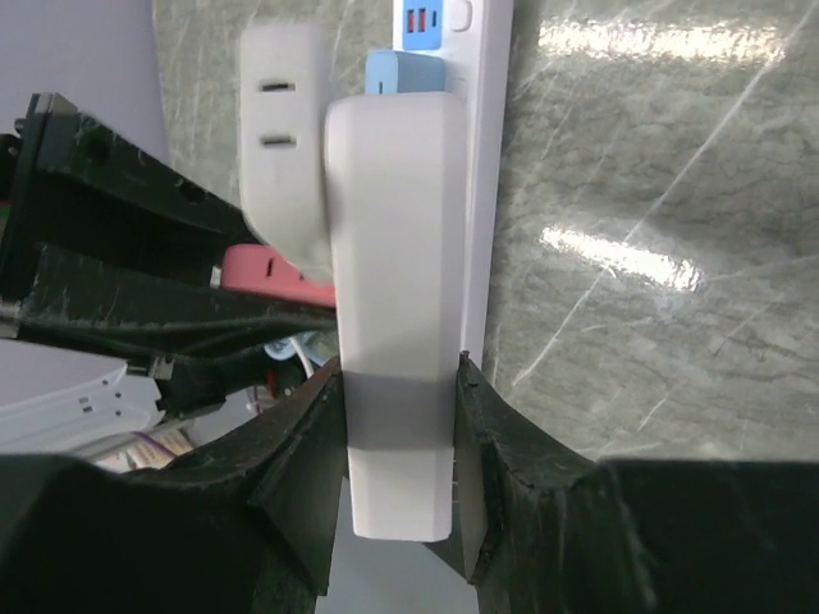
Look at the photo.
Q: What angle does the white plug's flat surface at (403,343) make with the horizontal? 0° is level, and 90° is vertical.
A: 48°.
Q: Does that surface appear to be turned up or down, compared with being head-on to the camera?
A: Down.
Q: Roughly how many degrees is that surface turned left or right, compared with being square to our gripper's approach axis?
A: Right by 5°.
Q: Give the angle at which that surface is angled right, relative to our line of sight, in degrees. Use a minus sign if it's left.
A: 3
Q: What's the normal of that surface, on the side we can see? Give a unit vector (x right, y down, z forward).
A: x=0.06, y=0.45, z=-0.89
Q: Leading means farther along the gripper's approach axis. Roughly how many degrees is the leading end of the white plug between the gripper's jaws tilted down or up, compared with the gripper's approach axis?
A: Up by 66°.
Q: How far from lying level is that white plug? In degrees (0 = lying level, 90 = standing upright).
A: 5°.
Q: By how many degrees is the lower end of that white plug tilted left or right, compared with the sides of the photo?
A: Right by 1°.
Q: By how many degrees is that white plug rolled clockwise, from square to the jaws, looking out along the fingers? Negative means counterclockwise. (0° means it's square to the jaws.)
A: 0
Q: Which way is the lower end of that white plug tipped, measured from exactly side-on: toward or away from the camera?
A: Away from the camera.
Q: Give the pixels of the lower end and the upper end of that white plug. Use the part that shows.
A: (403,541) and (393,92)
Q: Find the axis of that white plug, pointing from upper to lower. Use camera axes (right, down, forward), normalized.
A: x=0.01, y=0.89, z=0.45
